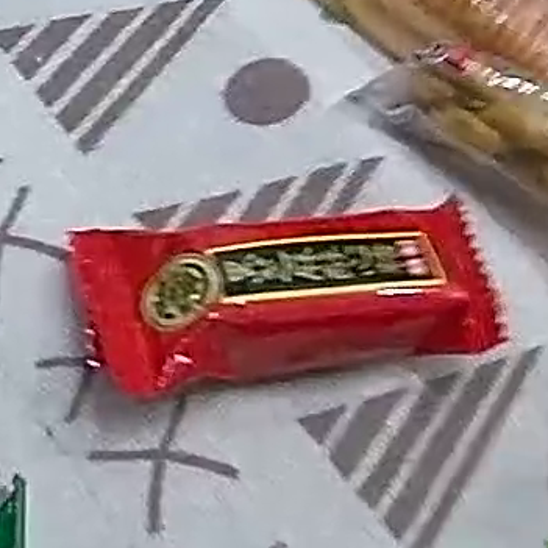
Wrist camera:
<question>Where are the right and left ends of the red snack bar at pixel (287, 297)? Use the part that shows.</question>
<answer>(498, 267) and (75, 327)</answer>
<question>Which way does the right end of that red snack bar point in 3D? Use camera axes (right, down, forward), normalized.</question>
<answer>[0.95, -0.13, 0.29]</answer>
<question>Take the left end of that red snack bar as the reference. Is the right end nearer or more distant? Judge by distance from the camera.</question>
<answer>more distant</answer>
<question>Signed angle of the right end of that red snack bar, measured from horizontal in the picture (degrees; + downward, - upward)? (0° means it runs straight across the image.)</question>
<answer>-8</answer>
